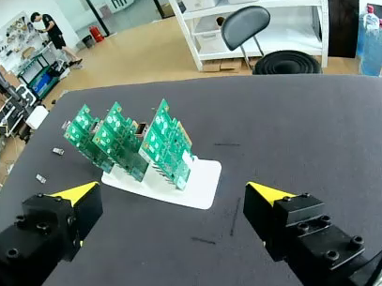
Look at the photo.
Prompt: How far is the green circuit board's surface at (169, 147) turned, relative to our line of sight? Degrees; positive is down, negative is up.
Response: 6

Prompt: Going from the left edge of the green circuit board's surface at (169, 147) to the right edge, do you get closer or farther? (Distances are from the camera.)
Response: Farther.

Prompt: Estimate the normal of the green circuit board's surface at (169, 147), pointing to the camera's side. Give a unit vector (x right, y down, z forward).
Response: [0.90, 0.03, -0.43]

